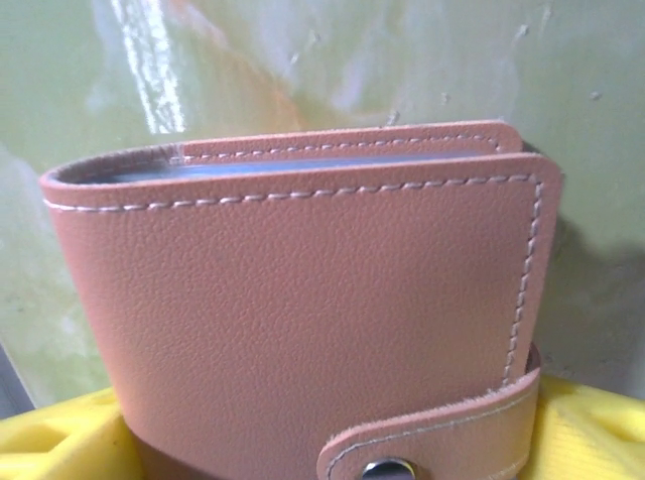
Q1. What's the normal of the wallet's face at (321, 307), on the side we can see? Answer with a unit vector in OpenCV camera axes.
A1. x=0.06, y=0.37, z=-0.93

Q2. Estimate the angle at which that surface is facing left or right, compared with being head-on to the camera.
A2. right by 4°

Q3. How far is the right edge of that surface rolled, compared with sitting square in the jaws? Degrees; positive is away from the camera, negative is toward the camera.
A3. 4

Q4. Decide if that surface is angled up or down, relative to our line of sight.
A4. down

